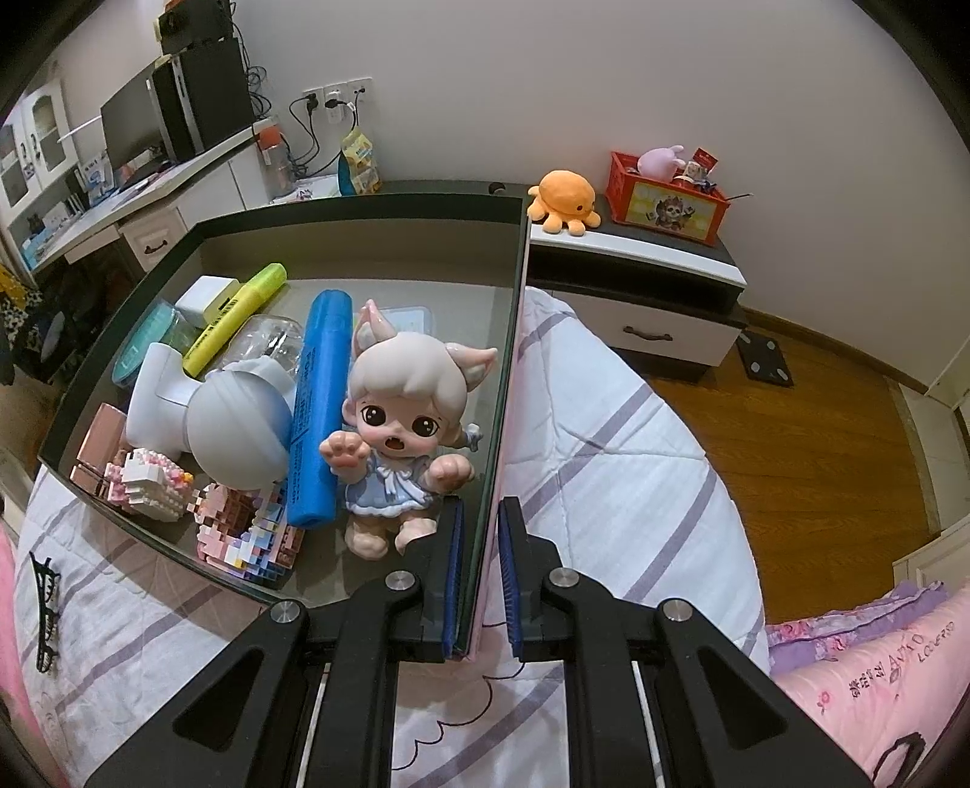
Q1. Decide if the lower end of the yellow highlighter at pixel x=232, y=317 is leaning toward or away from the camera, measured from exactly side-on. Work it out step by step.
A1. Ends: lower x=186, y=372; upper x=283, y=265
Axis, upper to lower (right, down, forward): x=-0.46, y=0.76, z=-0.46
Result: toward

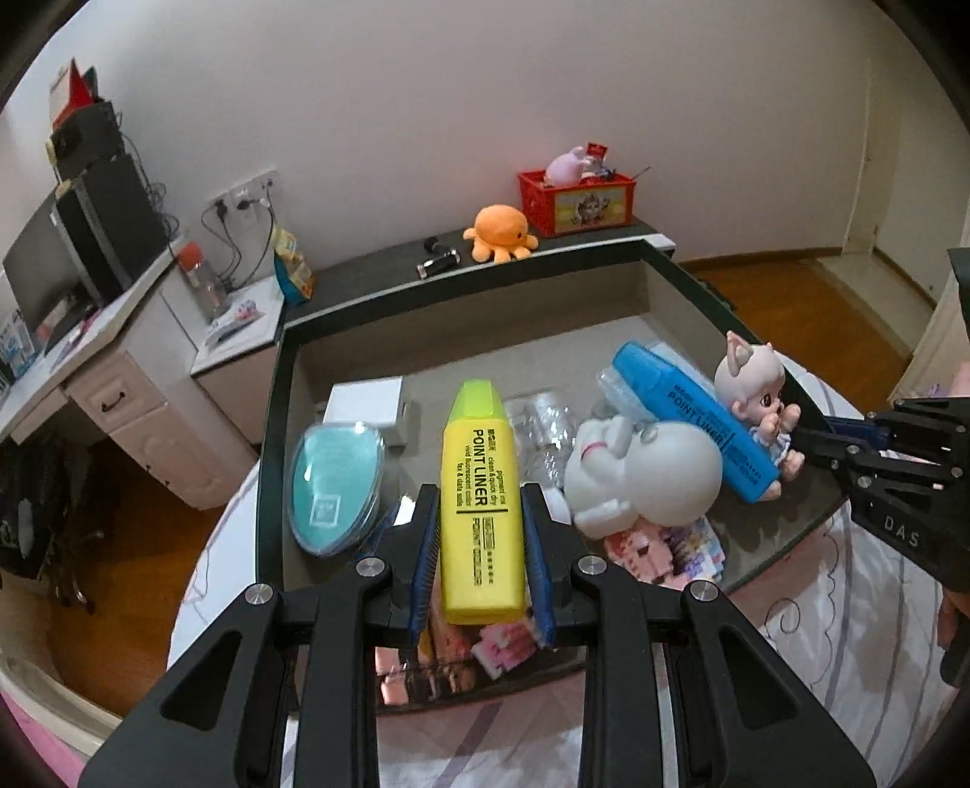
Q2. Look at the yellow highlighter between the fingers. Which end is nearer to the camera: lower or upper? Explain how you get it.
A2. Ends: upper x=477, y=379; lower x=481, y=624
Axis, lower to upper (right, down, forward): x=-0.03, y=-0.77, z=0.64
Result: lower

